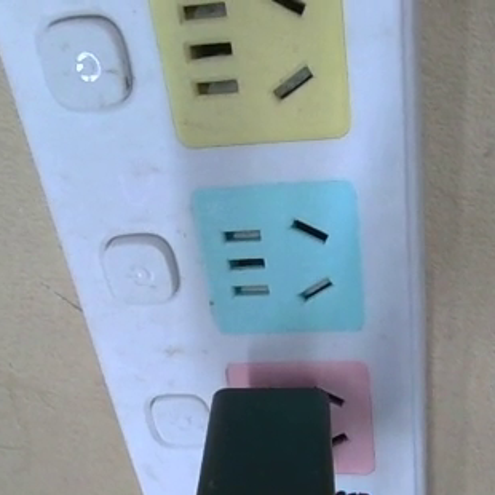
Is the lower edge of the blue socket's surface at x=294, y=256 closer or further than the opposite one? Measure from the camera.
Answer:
Further.
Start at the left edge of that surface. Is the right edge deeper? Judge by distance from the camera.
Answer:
No.
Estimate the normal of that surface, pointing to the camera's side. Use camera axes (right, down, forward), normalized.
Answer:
x=-0.20, y=0.40, z=-0.89
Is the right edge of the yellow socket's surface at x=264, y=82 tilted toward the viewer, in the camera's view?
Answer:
Yes.
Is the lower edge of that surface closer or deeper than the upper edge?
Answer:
Deeper.
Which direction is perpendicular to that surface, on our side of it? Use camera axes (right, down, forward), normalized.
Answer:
x=-0.20, y=0.41, z=-0.89
